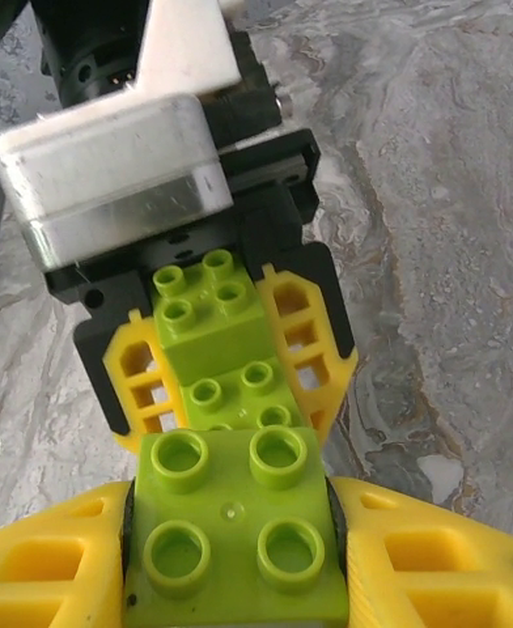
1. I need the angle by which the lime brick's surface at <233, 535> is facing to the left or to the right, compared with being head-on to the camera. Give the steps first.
Normal (right, down, forward): (-0.03, -0.71, -0.70)
Result: 4 deg left.
